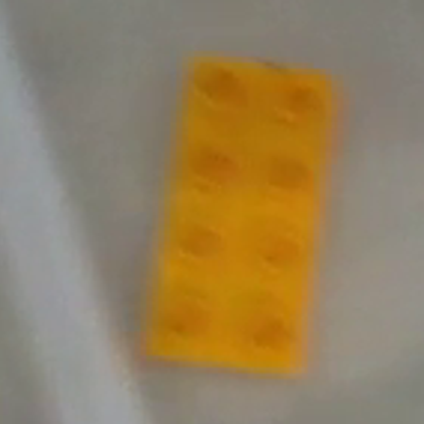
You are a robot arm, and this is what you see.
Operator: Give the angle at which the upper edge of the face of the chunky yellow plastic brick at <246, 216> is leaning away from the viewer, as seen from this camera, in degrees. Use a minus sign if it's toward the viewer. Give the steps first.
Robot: Normal (right, down, forward): x=0.02, y=-0.14, z=-0.99
Result: 8
